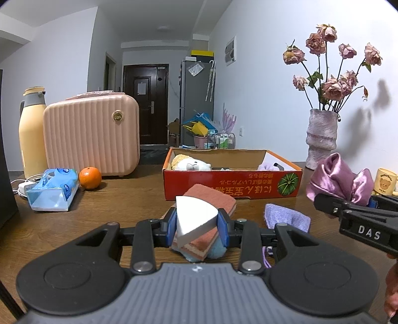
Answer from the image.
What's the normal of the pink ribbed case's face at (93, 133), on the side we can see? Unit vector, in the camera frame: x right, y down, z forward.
x=0.23, y=0.28, z=-0.93
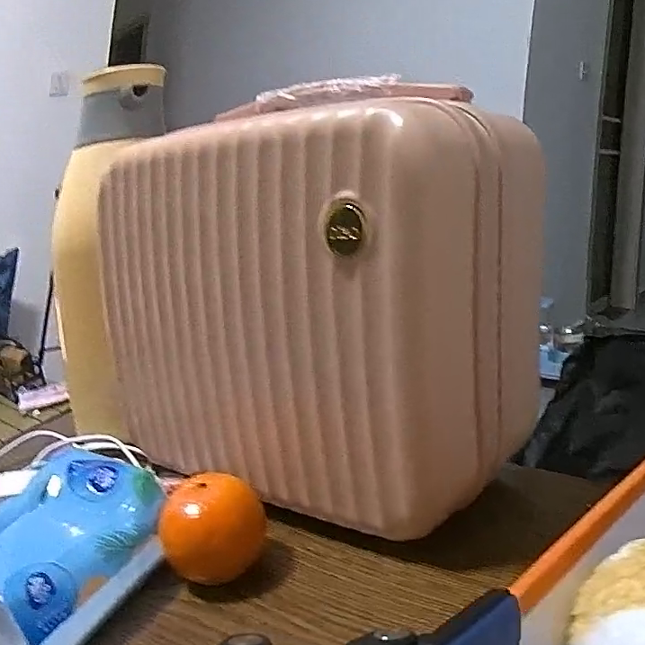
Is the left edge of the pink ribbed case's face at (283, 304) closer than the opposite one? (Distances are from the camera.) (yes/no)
no
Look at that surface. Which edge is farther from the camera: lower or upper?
lower
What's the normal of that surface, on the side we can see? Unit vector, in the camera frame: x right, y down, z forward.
x=-0.65, y=0.23, z=-0.72
